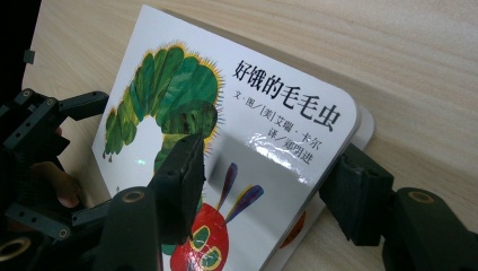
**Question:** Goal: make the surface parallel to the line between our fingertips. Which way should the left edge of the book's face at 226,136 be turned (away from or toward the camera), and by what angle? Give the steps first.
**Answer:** Normal (right, down, forward): (-0.56, -0.11, -0.82)
Line between the fingertips: (1.00, 0.01, 0.01)
Result: turn it toward the camera by 34 degrees

